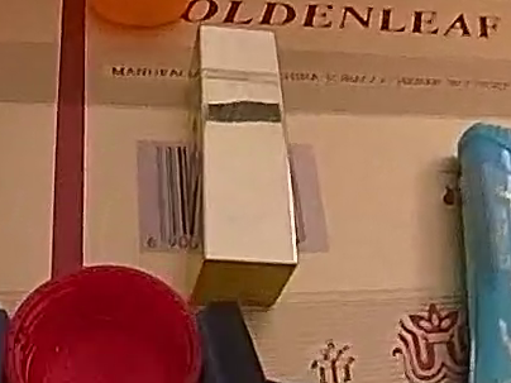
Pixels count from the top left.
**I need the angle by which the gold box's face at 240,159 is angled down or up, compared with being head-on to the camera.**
35° up

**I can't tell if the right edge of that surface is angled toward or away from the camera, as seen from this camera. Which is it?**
away from the camera

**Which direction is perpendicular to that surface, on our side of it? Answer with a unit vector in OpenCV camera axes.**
x=0.19, y=-0.53, z=-0.83

